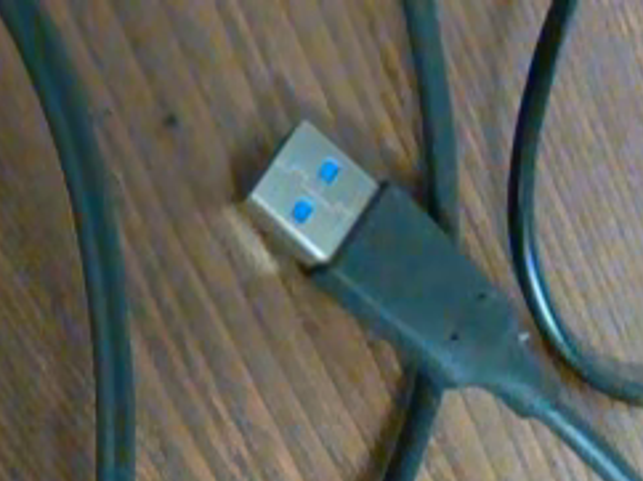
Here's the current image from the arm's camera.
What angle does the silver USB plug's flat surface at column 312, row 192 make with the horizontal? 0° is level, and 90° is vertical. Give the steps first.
Normal (right, down, forward): (0.45, -0.26, -0.85)
Up: (0.63, -0.17, -0.76)
Result: 13°
